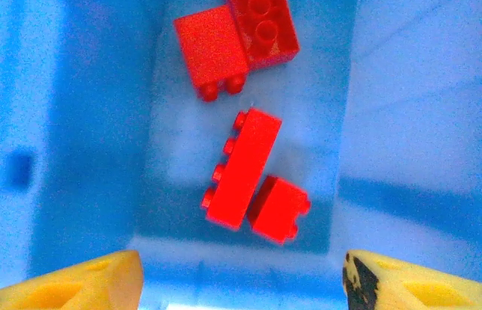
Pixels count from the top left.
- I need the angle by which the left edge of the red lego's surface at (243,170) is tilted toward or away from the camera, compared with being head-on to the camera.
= toward by 5°
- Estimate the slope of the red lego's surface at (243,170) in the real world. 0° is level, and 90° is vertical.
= 1°
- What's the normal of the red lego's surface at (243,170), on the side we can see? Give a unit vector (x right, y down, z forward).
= [0.08, -0.01, -1.00]
